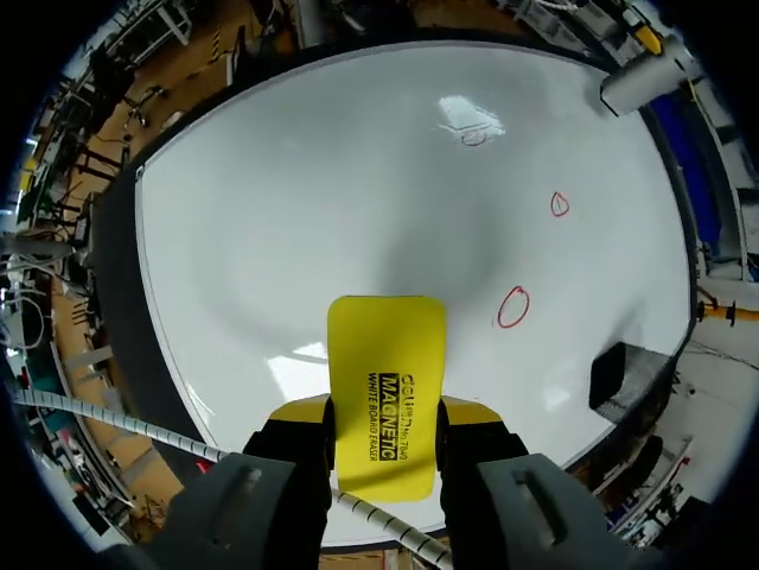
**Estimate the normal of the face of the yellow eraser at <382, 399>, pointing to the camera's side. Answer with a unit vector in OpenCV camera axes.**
(0.00, -0.09, -1.00)

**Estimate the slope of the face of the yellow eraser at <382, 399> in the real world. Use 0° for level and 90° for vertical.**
7°.

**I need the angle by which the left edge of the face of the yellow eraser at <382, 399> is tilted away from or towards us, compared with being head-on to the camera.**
1° towards.

